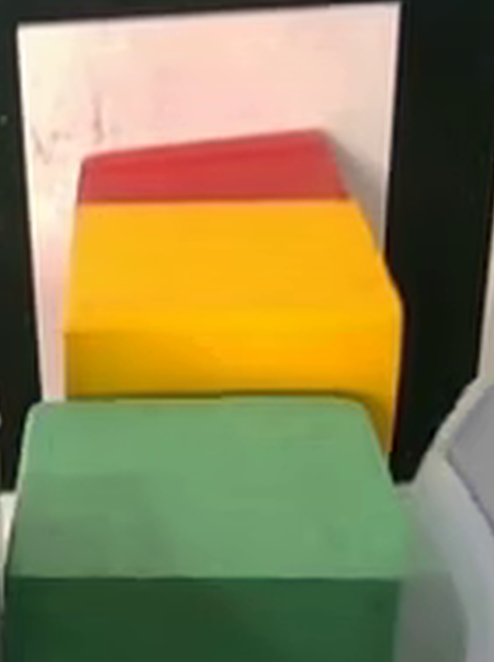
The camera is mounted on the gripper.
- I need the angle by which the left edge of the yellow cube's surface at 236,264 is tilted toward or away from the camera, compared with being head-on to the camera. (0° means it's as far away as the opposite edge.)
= 4 deg toward the camera
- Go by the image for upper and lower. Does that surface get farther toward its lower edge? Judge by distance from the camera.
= nope
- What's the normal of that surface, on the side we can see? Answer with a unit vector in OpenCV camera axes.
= [0.04, -0.92, -0.40]
